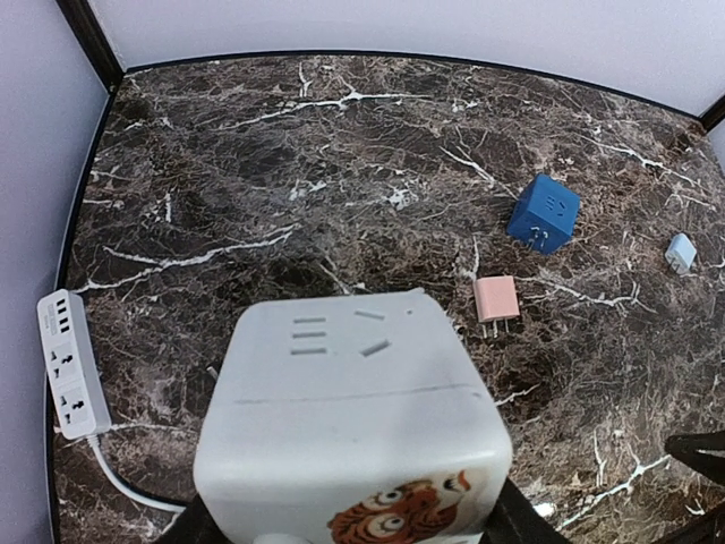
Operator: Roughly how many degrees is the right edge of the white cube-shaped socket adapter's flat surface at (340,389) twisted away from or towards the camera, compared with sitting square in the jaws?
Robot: towards by 1°
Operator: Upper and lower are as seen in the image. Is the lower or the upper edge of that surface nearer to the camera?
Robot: lower
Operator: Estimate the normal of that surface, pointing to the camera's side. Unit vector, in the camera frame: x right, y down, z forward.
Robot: [-0.03, -0.90, -0.44]
